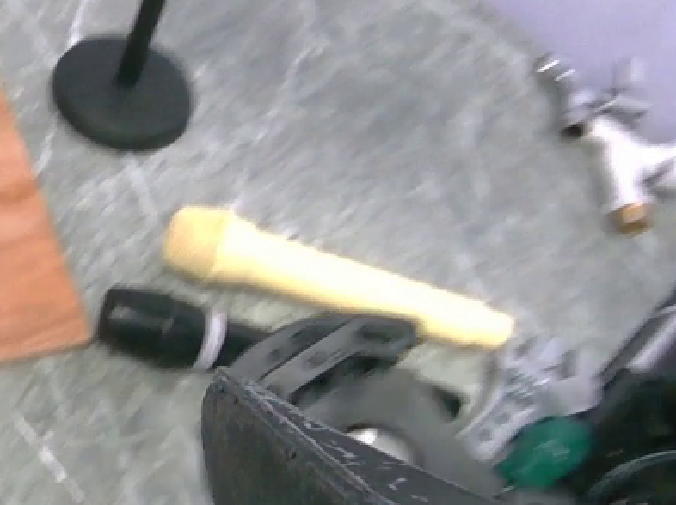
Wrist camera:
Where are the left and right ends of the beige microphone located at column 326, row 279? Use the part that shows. column 166, row 233 and column 513, row 332
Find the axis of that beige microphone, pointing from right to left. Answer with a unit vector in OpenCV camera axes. x=-0.85, y=-0.27, z=-0.44
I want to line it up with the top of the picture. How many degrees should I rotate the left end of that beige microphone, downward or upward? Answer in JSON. {"turn": "down", "degrees": 16}
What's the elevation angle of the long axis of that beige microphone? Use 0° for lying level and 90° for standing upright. 4°
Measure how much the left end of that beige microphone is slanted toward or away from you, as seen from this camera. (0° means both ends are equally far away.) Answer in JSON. {"direction": "toward", "degrees": 27}
